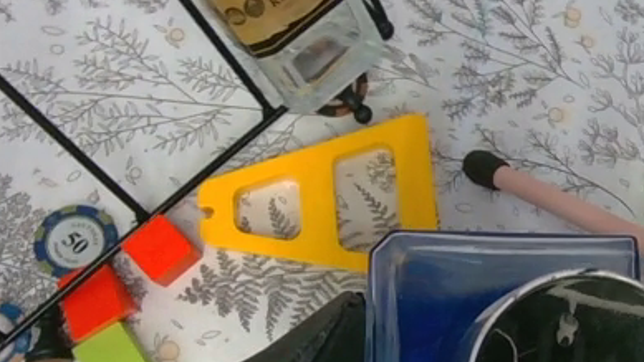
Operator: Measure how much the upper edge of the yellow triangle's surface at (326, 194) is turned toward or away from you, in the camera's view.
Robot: Away by 13 deg
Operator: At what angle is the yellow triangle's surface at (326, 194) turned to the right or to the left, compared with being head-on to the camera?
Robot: Left by 2 deg
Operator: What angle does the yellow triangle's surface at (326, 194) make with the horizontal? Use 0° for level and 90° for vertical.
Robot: 1 deg
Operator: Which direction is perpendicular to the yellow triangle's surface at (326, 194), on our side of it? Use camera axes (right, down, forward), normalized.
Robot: x=-0.05, y=-0.25, z=-0.97
